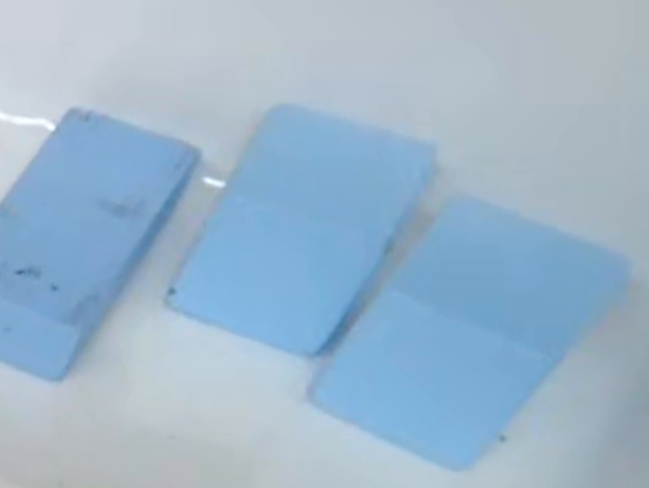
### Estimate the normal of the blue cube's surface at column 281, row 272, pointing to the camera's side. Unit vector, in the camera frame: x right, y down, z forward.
[-0.26, 0.51, -0.82]

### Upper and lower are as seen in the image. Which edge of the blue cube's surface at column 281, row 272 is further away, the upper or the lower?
Lower

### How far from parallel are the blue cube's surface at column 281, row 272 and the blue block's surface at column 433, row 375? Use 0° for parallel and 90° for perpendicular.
4°

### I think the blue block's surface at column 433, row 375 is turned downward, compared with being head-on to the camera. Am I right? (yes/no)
Yes

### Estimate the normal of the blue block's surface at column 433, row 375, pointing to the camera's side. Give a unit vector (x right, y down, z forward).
[-0.33, 0.49, -0.80]

